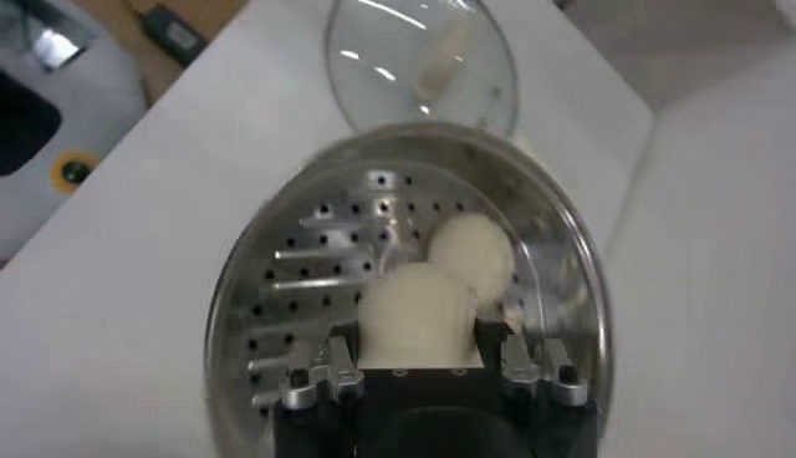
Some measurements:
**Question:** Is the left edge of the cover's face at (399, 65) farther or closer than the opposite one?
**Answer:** Closer.

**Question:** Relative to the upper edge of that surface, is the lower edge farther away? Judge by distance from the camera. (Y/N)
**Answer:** N

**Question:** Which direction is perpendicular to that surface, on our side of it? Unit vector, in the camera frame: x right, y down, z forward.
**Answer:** [0.40, -0.14, -0.91]

